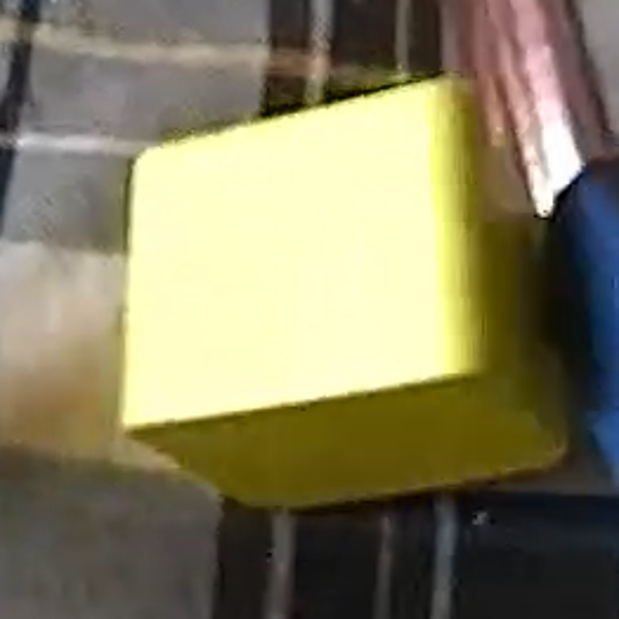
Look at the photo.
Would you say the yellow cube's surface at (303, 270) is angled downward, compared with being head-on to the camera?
No.

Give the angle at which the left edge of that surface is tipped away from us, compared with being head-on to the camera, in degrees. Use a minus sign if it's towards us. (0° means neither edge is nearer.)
21

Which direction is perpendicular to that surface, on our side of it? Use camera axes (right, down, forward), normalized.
(-0.34, -0.25, -0.91)

